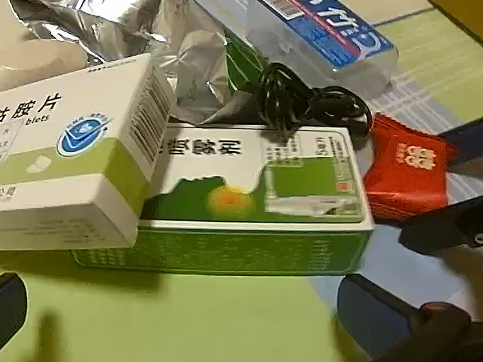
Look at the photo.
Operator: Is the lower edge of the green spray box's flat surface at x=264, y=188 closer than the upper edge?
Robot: Yes.
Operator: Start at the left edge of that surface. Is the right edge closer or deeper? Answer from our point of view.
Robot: Deeper.
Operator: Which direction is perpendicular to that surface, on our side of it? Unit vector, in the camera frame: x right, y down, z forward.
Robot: [0.09, -0.63, -0.77]
